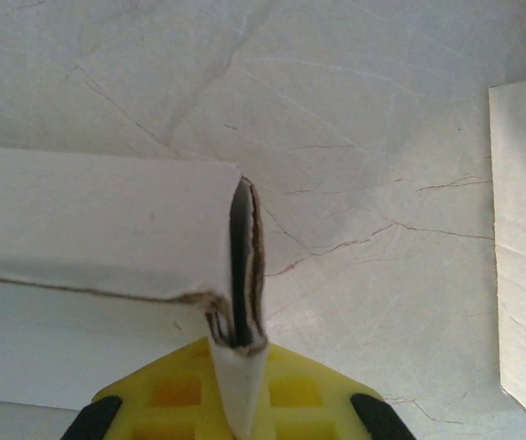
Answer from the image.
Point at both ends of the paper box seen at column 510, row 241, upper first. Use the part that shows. column 509, row 84 and column 511, row 403
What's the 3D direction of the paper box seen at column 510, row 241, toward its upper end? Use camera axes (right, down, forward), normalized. (-0.18, -0.94, -0.28)
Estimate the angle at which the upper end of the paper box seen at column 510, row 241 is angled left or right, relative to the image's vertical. 0°
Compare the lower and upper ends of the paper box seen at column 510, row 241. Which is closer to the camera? the upper end
